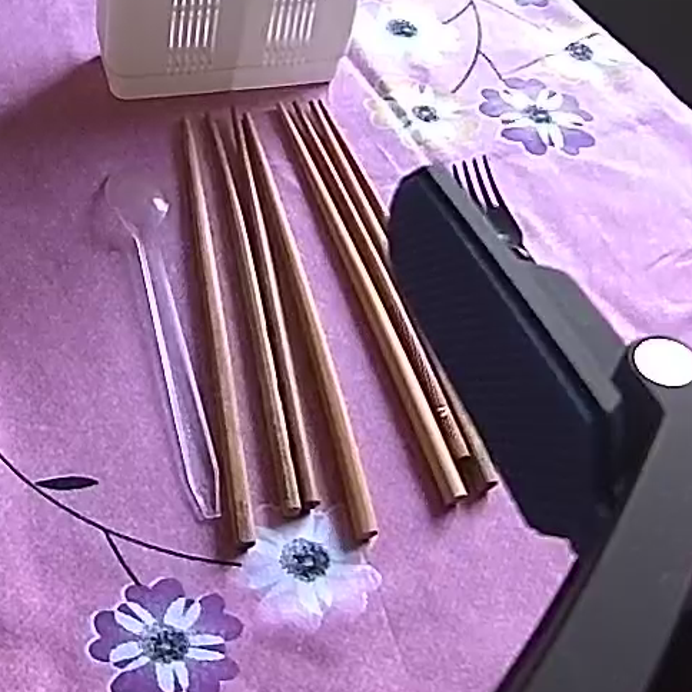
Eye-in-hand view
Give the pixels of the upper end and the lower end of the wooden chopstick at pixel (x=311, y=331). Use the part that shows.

(x=243, y=119) and (x=370, y=542)

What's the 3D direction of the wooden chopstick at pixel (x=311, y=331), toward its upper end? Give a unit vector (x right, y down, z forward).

(-0.28, -0.80, 0.53)

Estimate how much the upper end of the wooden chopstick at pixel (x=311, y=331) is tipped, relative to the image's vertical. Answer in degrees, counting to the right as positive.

-17

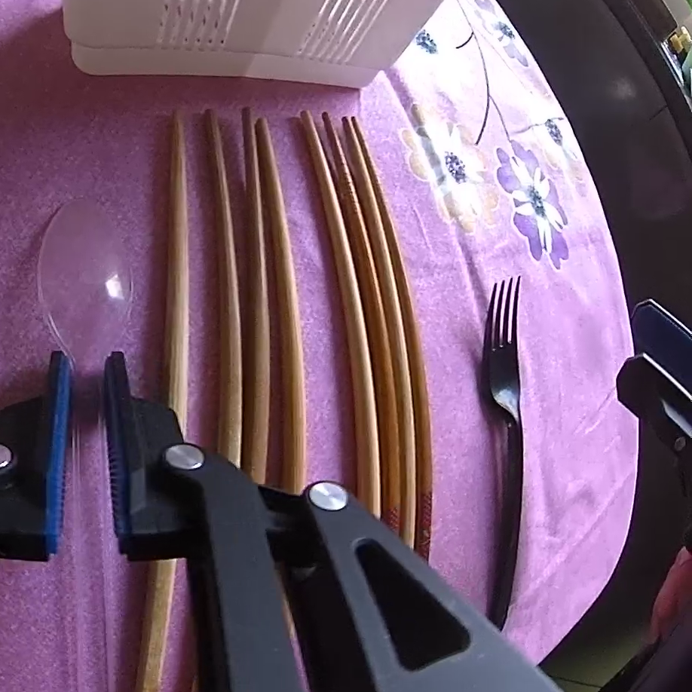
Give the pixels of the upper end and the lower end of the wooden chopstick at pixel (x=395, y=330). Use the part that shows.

(x=342, y=119) and (x=406, y=546)

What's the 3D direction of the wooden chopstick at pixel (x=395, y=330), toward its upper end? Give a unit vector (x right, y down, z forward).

(-0.16, -0.98, 0.08)

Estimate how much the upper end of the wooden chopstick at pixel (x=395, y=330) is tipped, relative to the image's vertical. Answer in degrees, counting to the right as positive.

-8

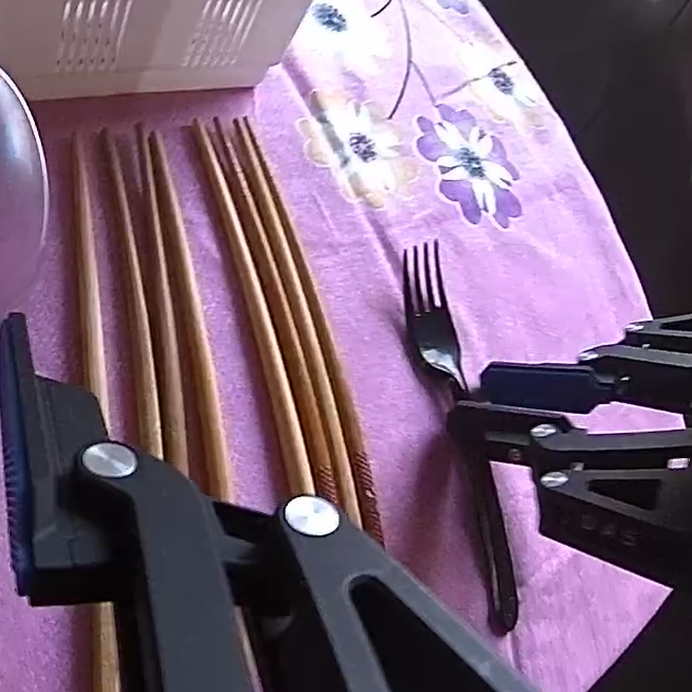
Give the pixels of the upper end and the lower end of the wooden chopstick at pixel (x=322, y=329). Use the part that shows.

(x=240, y=118) and (x=380, y=545)

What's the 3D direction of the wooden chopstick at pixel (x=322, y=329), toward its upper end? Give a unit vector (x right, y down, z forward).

(-0.35, -0.93, 0.15)

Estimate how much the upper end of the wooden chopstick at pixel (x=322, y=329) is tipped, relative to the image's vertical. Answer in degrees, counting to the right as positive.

-18

